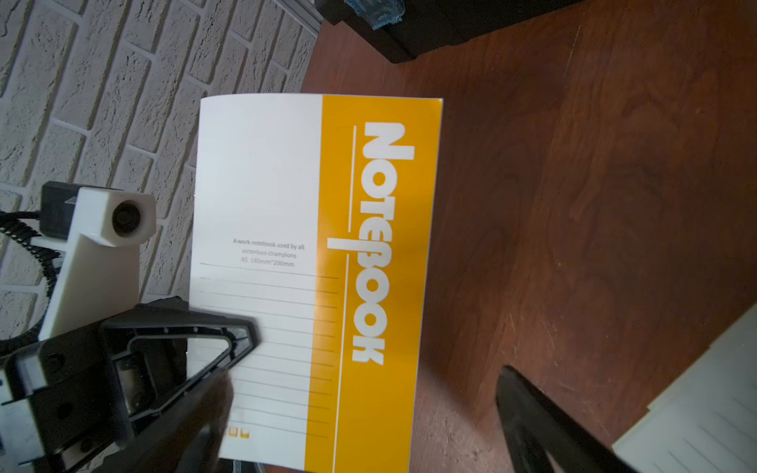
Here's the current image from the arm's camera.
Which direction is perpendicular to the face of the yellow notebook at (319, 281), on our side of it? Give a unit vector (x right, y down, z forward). x=-0.13, y=0.08, z=-0.99
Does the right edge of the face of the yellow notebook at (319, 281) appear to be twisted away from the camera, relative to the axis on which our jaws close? nope
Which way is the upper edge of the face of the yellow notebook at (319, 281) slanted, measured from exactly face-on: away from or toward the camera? toward
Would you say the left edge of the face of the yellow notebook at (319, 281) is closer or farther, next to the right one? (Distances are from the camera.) farther
